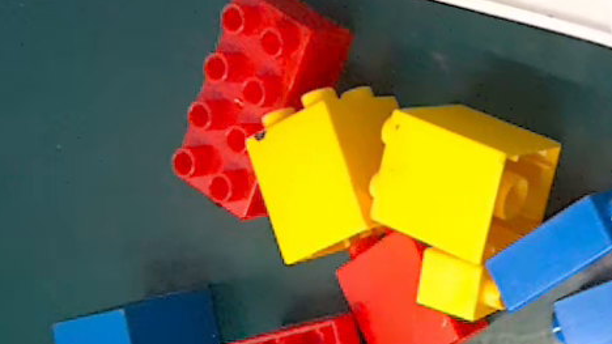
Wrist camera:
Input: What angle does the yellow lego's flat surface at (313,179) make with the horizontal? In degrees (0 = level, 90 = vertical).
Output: 1 deg.
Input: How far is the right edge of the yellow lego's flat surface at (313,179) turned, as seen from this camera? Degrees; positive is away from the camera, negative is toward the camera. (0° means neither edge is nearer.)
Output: -42
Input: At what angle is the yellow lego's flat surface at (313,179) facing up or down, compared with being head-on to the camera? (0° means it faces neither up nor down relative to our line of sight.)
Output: 6 deg down.
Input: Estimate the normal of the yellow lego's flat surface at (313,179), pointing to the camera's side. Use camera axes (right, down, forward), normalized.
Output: [-0.67, 0.07, -0.74]
